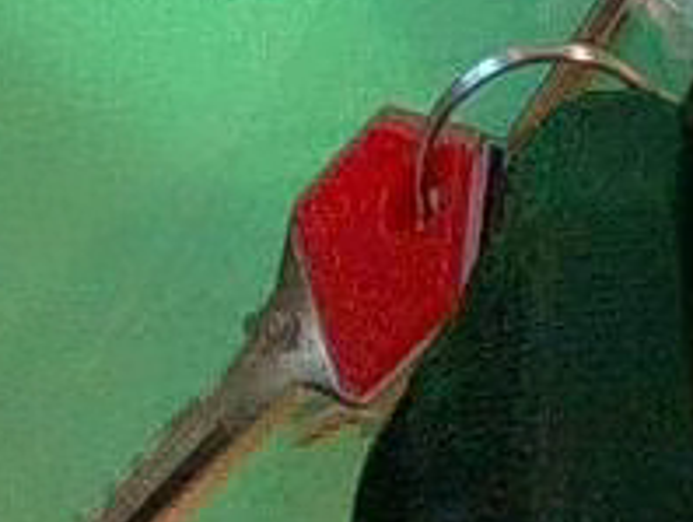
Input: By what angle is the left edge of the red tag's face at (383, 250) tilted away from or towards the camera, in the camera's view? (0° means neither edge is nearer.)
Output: 30° away
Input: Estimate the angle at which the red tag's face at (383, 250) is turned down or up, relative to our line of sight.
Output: 2° down
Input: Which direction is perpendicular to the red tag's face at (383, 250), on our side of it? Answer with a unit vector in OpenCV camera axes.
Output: [-0.51, 0.03, -0.86]
